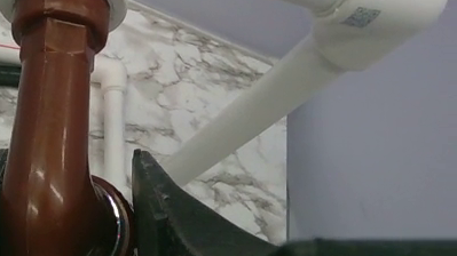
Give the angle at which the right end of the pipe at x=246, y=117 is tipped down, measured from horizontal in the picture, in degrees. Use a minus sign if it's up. -38
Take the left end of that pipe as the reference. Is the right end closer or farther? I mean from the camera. Closer.
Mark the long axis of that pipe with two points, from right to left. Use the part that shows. x=328, y=52 and x=170, y=176
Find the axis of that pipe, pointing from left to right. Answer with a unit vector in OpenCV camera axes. [0.49, -0.41, -0.77]
